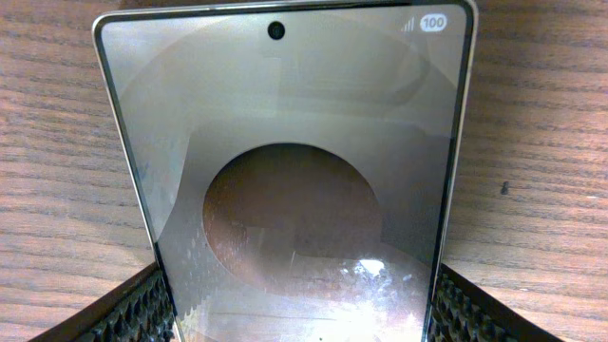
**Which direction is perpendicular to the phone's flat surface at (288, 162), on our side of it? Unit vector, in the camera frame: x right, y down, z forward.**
[-0.04, 0.38, -0.92]

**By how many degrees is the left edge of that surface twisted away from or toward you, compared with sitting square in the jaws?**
Away from me by 2°.

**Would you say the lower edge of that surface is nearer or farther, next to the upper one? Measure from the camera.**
Farther.

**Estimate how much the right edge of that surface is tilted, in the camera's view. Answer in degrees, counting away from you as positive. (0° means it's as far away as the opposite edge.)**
-6

